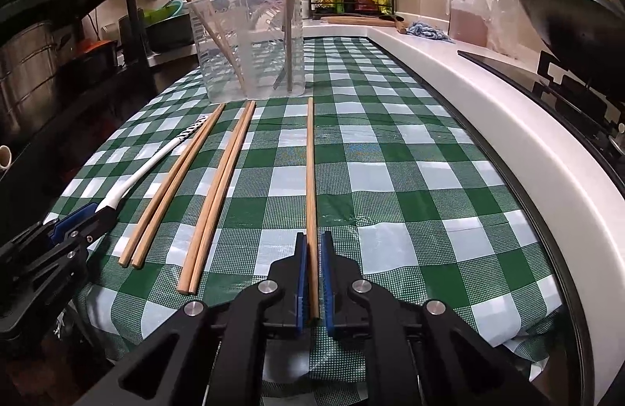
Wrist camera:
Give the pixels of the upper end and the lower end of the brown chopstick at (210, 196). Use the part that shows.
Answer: (250, 101) and (182, 293)
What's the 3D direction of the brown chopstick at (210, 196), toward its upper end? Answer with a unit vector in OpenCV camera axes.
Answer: [-0.04, -0.73, 0.68]
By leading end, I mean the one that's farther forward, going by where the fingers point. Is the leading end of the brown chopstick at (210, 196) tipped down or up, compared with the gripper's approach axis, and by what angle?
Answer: Up by 27°.
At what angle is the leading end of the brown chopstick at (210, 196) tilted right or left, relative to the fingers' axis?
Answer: Left by 2°.
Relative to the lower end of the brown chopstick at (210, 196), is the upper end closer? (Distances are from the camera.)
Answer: Nope.
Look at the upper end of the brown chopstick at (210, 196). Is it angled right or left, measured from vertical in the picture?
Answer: Right.
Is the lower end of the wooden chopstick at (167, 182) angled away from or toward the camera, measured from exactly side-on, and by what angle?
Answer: Toward the camera by 42°.
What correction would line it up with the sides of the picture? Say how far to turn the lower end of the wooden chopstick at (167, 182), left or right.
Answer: Turn it right by 33°.
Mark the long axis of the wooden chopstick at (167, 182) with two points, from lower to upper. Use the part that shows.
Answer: (121, 266) and (224, 105)
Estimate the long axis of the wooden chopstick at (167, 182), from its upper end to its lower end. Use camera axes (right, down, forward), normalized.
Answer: [-0.05, 0.73, -0.68]
